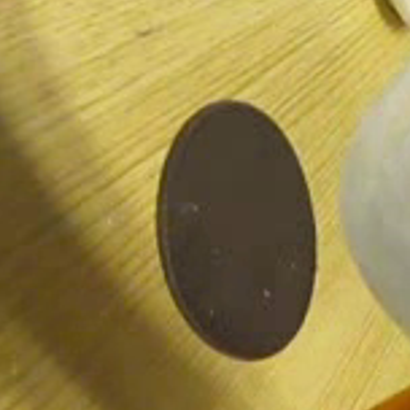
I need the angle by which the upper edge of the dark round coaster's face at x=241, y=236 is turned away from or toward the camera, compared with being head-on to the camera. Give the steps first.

Normal (right, down, forward): [0.78, -0.04, -0.63]
Result: Away by 3 deg

